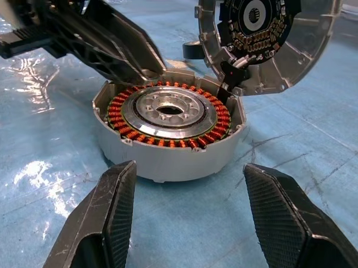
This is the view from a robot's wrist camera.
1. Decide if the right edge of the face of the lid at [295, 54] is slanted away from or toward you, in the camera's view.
Toward.
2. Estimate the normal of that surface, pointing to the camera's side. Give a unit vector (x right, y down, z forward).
(-0.89, 0.18, -0.41)
